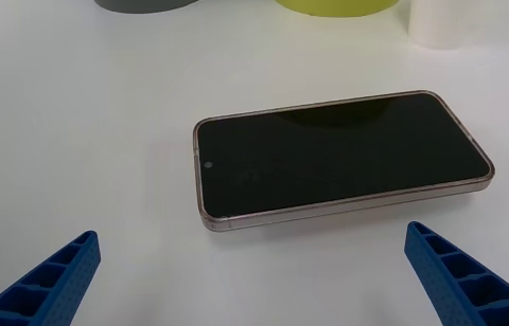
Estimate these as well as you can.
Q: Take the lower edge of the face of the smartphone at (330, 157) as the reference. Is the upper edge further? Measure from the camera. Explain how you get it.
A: Normal (right, down, forward): (-0.03, -0.67, -0.74)
Result: yes
